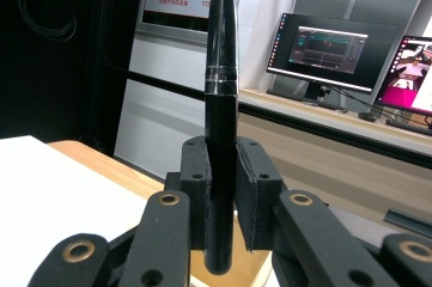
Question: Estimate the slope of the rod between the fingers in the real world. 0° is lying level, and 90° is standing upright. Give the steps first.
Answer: Ends: upper (x=224, y=0); lower (x=221, y=274)
Axis, lower to upper (right, down, forward): (0.01, -0.99, -0.14)
Up: (0.24, -0.93, -0.27)
Result: 75°.

